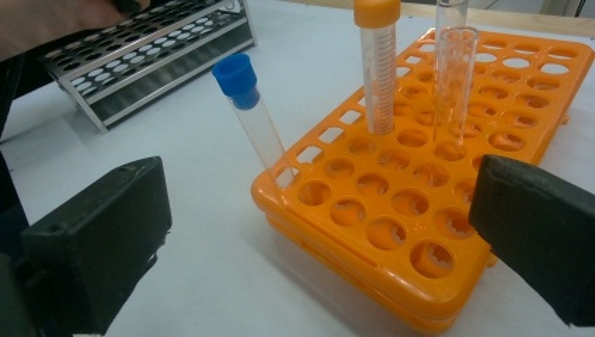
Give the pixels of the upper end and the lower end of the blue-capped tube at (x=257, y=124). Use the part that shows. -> (x=227, y=57) and (x=285, y=186)
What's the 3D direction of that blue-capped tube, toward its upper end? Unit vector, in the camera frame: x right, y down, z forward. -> x=-0.22, y=-0.60, z=-0.77
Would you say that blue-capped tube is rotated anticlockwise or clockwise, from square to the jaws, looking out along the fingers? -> Anticlockwise.
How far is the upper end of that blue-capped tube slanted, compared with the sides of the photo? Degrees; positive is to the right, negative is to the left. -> -25
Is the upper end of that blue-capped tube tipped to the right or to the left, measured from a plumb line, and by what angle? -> 5 degrees left.
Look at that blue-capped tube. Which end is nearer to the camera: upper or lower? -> Upper.
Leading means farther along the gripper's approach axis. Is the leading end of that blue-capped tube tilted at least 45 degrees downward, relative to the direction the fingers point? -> Yes.
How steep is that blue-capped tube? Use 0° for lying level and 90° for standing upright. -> 83 degrees.
